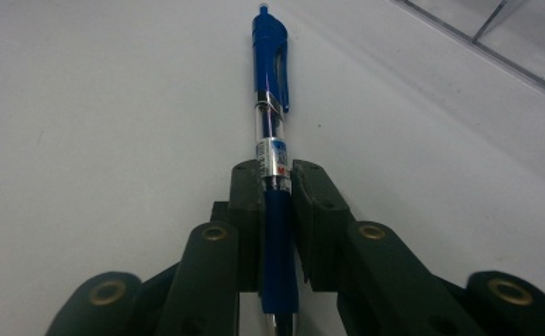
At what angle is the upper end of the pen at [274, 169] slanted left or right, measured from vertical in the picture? left by 3°
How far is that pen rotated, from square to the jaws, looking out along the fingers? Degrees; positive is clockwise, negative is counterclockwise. -1
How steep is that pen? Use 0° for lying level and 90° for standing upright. 0°
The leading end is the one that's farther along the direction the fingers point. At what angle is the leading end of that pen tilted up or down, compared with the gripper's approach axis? up by 49°
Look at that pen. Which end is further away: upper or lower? upper
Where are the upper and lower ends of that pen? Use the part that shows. [267, 4] and [282, 335]
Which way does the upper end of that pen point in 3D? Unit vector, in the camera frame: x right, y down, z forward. [-0.04, -0.92, 0.38]
